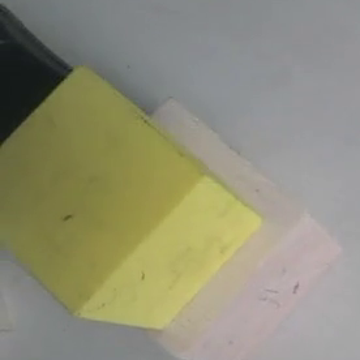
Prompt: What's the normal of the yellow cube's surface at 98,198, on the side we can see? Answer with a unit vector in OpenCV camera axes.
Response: [-0.42, -0.29, -0.86]

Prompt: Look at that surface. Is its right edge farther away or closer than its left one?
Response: Closer.

